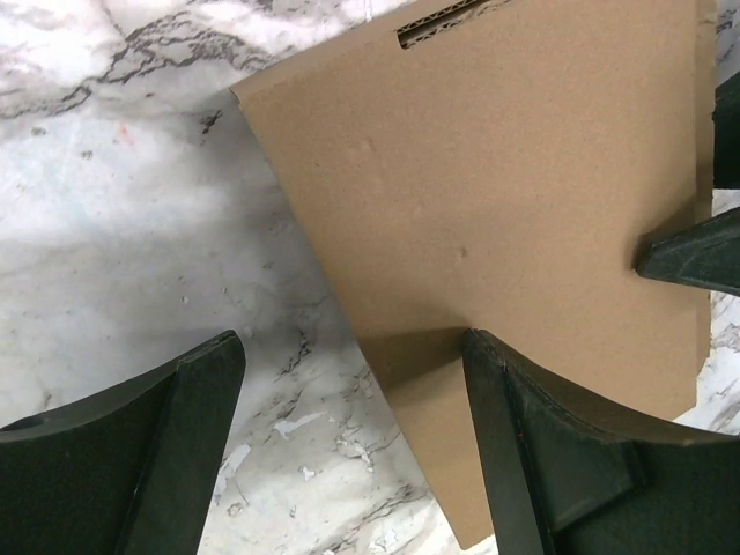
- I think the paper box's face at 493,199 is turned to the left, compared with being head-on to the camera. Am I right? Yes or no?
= no
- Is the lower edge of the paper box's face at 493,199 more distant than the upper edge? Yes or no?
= yes
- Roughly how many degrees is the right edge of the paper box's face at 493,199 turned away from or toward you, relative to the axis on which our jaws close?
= 18 degrees away from me
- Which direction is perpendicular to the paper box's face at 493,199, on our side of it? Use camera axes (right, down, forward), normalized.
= x=0.30, y=0.37, z=-0.88
